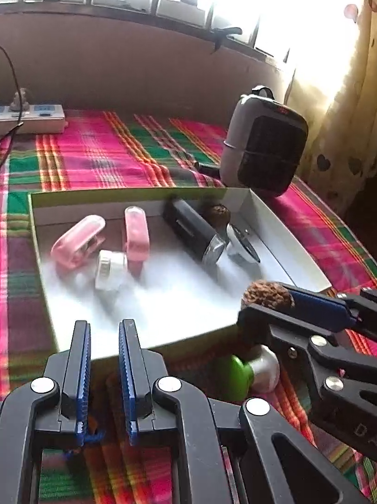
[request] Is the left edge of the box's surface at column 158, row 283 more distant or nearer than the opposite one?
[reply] Nearer.
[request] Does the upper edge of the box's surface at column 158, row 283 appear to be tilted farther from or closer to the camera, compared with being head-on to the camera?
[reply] Farther.
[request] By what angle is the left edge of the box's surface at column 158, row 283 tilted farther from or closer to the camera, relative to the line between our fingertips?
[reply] 7° closer.
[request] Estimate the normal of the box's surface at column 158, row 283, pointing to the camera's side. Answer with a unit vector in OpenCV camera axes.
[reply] [0.34, -0.69, -0.64]
